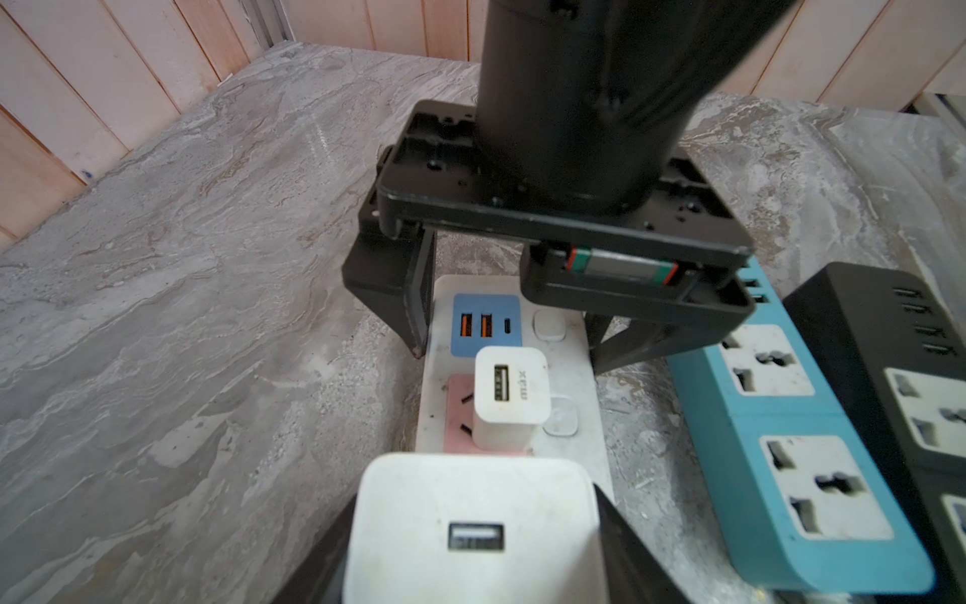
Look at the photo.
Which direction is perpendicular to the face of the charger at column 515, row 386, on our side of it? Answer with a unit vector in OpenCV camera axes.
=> x=0.04, y=-0.51, z=-0.86
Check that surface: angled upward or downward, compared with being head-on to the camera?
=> Upward.
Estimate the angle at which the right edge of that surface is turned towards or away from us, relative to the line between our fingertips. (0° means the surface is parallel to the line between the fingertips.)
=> Away from us by 1 degree.
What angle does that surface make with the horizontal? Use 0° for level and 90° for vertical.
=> 5 degrees.
